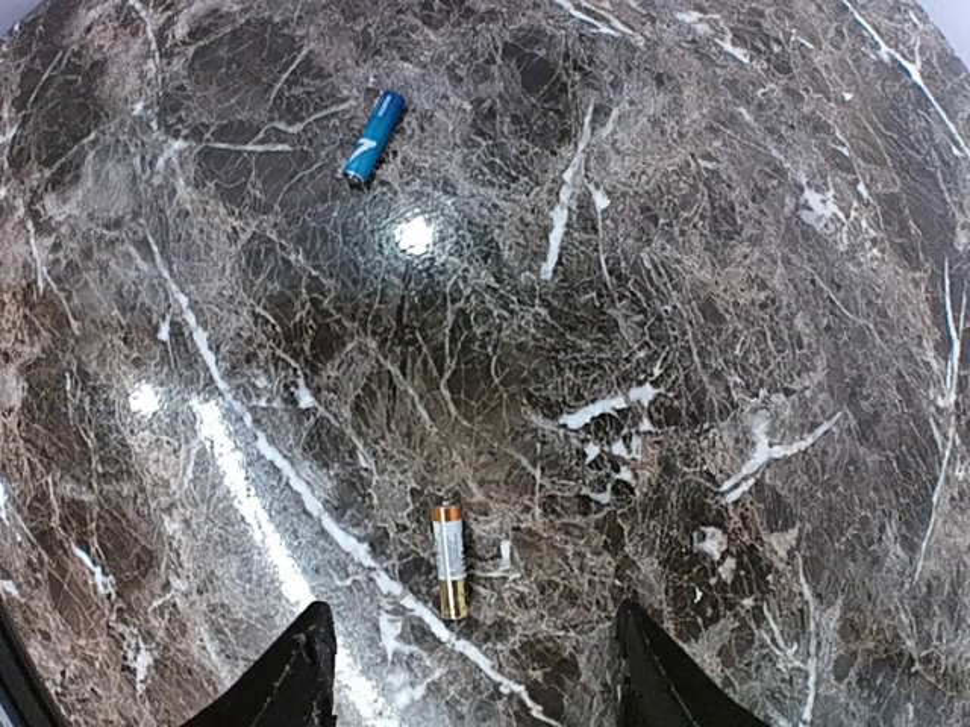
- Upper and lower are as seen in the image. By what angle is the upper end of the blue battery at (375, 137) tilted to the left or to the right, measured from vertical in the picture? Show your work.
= Ends: upper (397, 93); lower (354, 181)
Result: To the right by 26 degrees.
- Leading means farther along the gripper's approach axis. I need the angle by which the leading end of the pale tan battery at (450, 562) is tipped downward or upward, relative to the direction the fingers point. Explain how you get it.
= Ends: upper (445, 504); lower (456, 619)
Axis, lower to upper (right, down, forward): [-0.09, -0.99, 0.13]
Fingers: [-0.02, -0.43, 0.90]
Result: Upward by 57 degrees.
